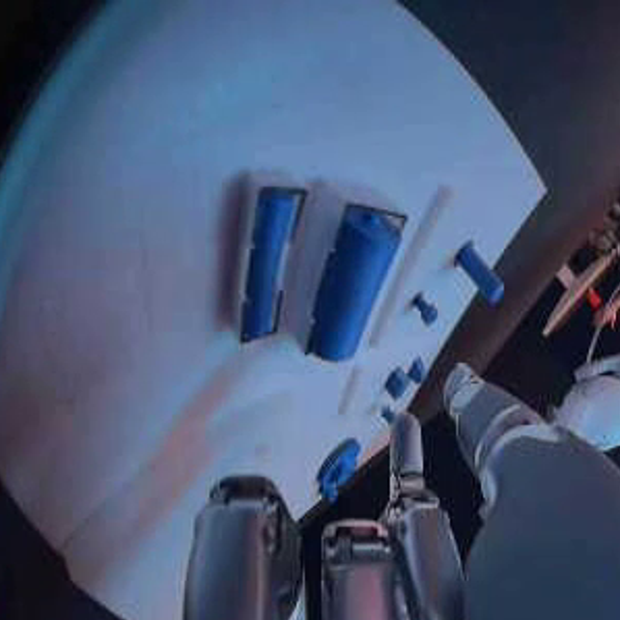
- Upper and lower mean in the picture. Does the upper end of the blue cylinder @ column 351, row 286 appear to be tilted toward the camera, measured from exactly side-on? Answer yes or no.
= Yes
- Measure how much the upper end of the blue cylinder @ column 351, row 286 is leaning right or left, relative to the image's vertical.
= Right by 18 degrees
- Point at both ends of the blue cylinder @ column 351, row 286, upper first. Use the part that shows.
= column 377, row 212 and column 330, row 360
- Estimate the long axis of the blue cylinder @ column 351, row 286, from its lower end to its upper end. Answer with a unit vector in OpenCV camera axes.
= [0.20, -0.81, -0.55]
